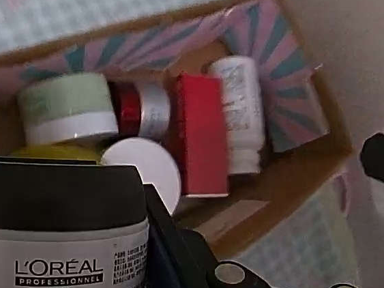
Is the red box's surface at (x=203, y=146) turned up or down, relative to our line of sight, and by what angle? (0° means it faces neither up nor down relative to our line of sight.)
21 deg up
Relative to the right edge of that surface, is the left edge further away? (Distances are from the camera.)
No
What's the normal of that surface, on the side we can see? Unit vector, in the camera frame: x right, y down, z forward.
(0.43, -0.32, -0.84)
